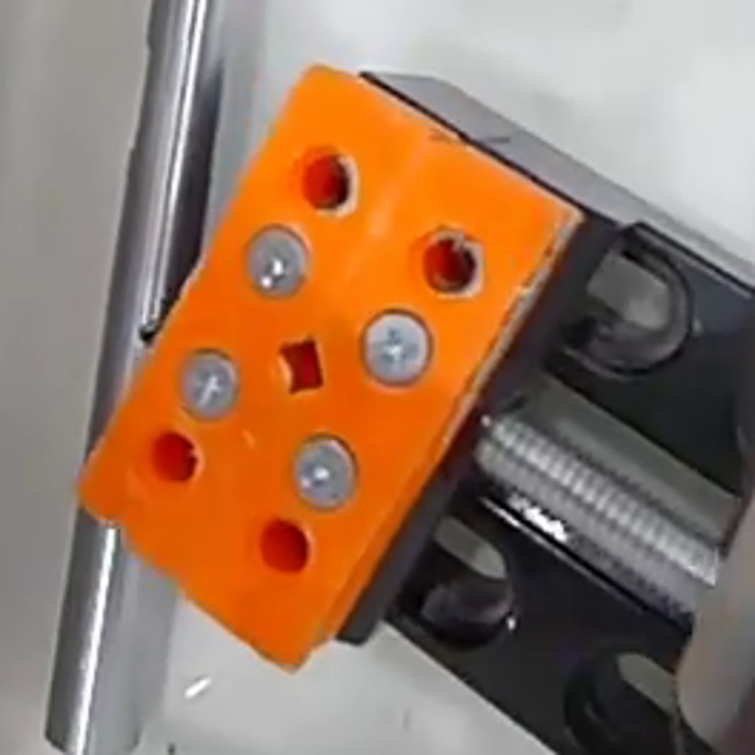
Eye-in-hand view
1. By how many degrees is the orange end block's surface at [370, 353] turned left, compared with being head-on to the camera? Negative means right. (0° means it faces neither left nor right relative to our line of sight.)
18
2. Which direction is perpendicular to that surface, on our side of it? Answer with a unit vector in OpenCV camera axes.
x=-0.30, y=0.07, z=-0.95
